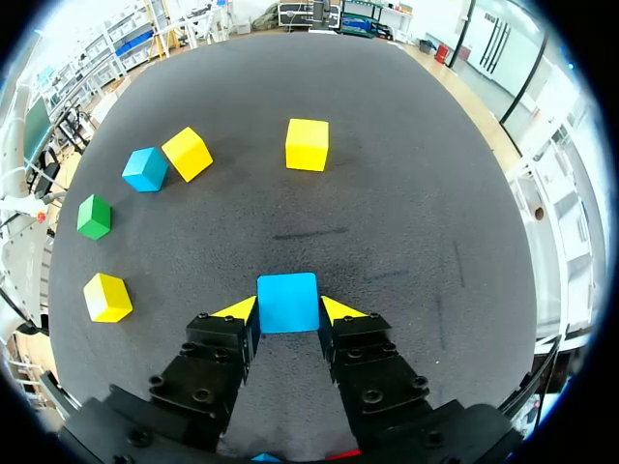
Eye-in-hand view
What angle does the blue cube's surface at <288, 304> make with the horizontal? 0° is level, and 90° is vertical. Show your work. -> Normal (right, down, forward): x=0.09, y=-0.34, z=-0.94
Up: x=0.06, y=-0.33, z=-0.94
Result: 1 degree
